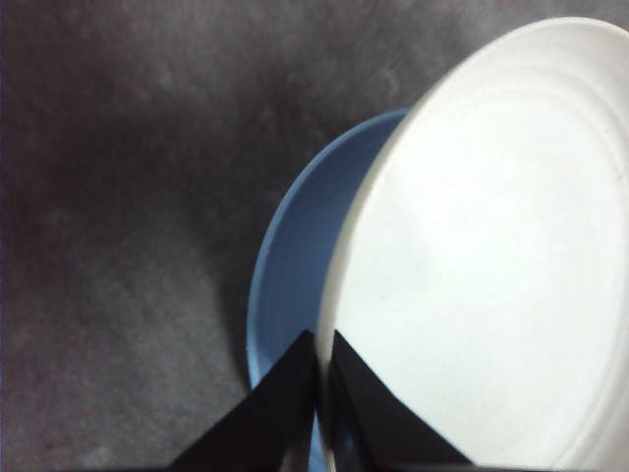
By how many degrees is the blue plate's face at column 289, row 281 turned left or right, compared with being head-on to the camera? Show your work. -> Normal (right, down, forward): (0.60, 0.00, -0.80)
Result: 34° right
